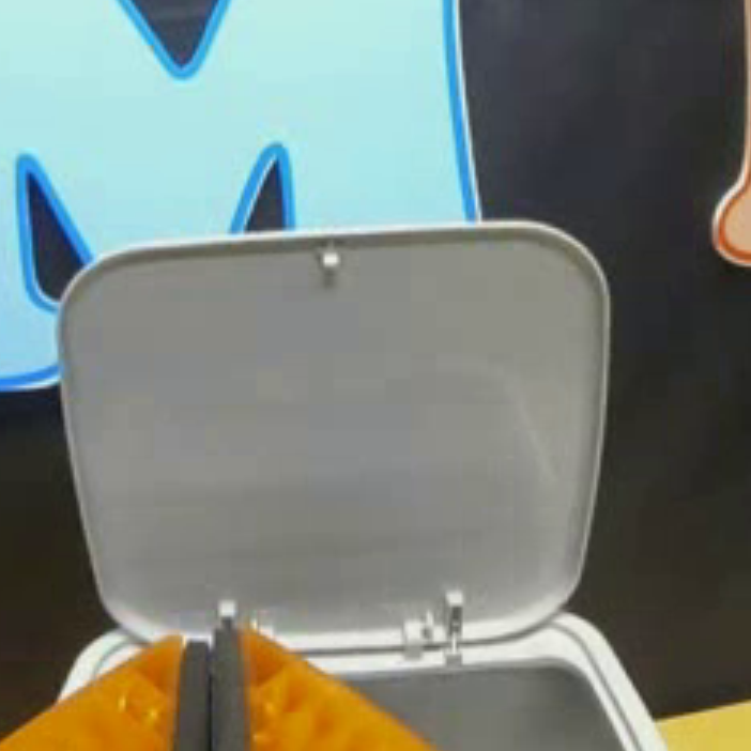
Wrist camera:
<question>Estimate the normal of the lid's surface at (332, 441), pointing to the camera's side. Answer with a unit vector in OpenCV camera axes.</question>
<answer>[0.06, 0.42, -0.90]</answer>
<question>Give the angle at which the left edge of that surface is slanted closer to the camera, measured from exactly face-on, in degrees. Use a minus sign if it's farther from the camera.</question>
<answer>1</answer>
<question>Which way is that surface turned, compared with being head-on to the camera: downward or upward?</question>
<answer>down</answer>
